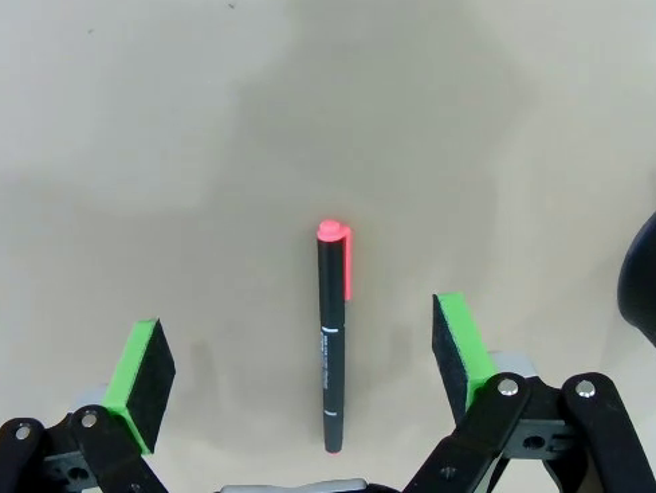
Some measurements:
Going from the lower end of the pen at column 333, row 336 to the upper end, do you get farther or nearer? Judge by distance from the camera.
nearer

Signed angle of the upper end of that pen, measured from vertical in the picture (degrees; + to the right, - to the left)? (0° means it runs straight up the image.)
0

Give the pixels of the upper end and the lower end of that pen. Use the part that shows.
column 331, row 219 and column 333, row 453

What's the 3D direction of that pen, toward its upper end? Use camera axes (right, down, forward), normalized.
x=-0.02, y=-0.89, z=-0.45

